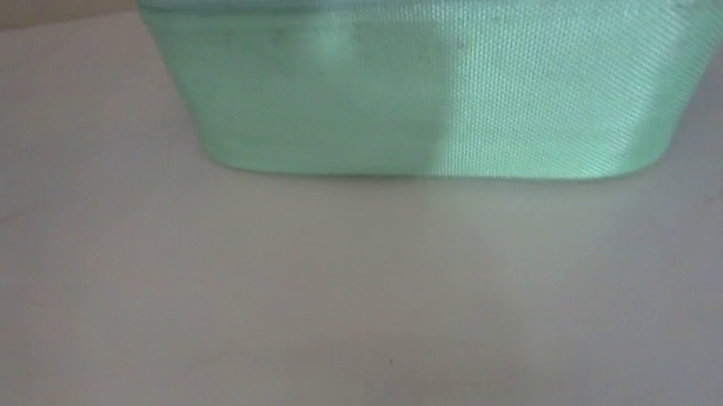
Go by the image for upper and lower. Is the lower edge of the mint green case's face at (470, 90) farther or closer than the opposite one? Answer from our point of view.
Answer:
farther
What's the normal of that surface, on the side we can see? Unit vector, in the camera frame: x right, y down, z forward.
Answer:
x=-0.13, y=0.72, z=-0.68
